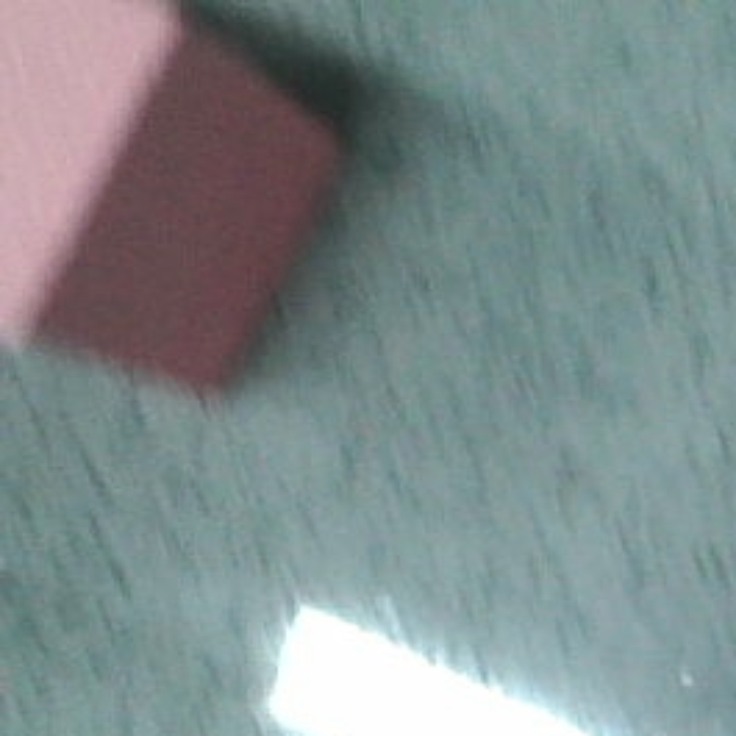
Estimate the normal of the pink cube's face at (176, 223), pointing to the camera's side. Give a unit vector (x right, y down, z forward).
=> [0.78, 0.42, -0.46]
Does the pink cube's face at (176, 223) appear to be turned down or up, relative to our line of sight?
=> down
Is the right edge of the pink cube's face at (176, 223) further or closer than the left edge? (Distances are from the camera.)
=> further
